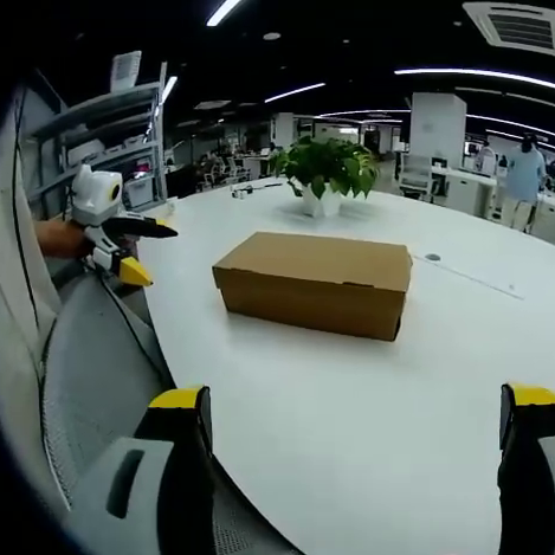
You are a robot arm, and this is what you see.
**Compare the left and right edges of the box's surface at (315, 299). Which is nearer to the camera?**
Right.

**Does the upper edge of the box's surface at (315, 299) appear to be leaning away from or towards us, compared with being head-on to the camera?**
Towards.

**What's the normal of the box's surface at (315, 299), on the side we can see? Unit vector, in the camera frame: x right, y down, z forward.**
[-0.43, 0.52, -0.74]

